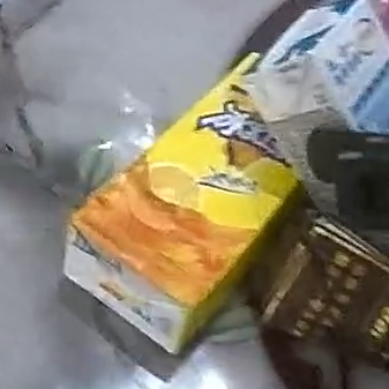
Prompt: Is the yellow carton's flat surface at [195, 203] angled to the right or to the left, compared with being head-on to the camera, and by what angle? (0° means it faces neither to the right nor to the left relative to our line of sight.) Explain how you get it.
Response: Normal (right, down, forward): (0.18, -0.60, -0.78)
Result: right by 13 deg

